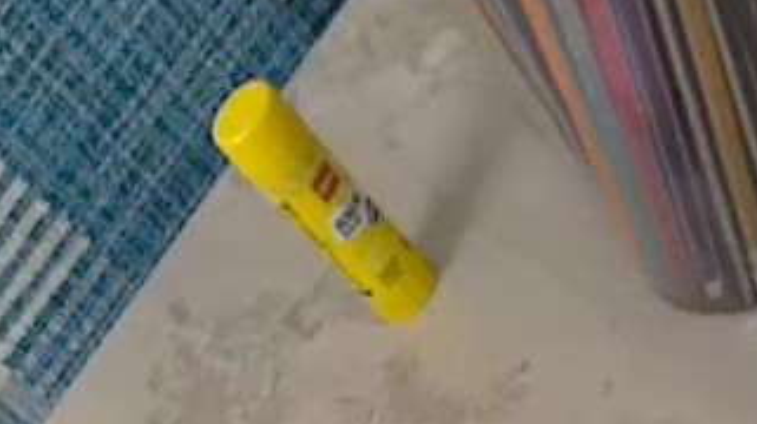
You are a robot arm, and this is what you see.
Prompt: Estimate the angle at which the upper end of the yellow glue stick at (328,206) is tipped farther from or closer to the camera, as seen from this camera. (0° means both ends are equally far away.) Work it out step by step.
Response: Ends: upper (228,97); lower (425,311)
Axis, lower to upper (right, down, forward): (-0.58, -0.59, -0.56)
Result: 33° closer to the camera

